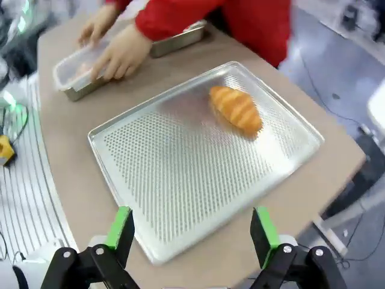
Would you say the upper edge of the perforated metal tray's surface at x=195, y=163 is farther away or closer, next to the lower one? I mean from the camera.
farther away
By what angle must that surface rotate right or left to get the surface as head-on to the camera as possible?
turn it right by 2 deg
